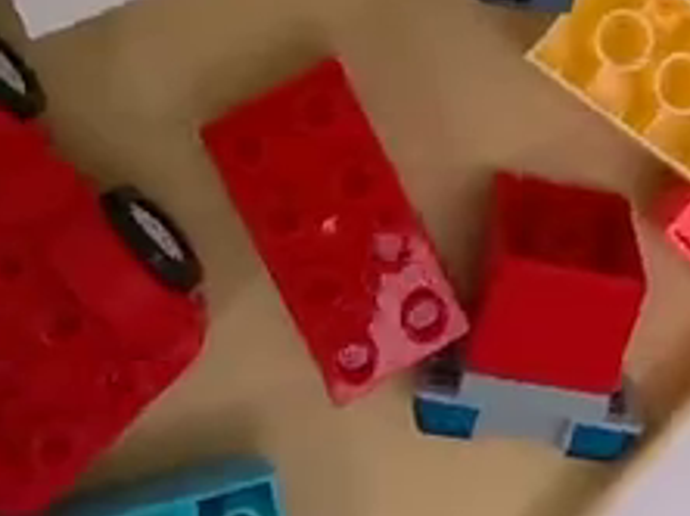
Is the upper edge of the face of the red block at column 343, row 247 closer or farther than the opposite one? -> Closer.
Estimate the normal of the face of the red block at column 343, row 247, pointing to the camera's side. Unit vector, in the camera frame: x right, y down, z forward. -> (-0.03, 0.25, -0.97)
